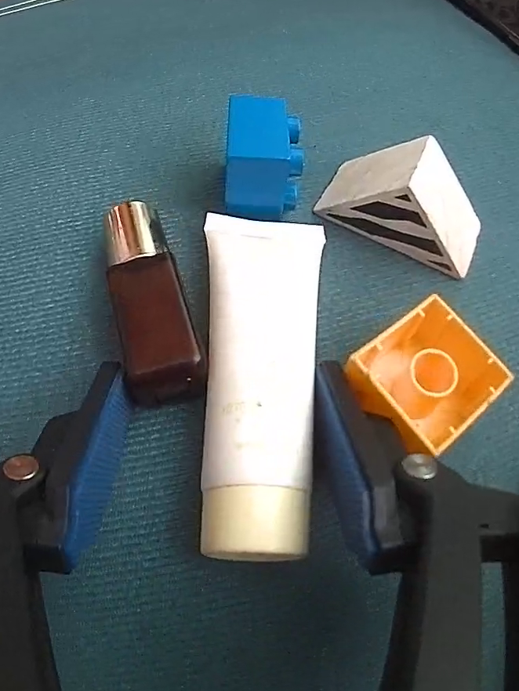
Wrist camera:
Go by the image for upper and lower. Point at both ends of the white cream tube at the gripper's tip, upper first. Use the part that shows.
(268, 215) and (248, 560)
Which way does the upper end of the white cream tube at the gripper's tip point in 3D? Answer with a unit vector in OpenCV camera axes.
x=0.05, y=-0.84, z=0.54
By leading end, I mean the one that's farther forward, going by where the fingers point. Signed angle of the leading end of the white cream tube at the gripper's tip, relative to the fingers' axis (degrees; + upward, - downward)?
31
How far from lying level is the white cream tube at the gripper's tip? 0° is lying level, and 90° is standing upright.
5°.
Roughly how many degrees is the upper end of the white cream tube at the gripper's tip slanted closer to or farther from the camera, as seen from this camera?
Farther from the camera by 32°.
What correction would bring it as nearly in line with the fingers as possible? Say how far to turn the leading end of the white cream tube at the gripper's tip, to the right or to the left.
Turn it to the left by 7°.
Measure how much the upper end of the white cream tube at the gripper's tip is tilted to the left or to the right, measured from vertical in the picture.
To the right by 3°.
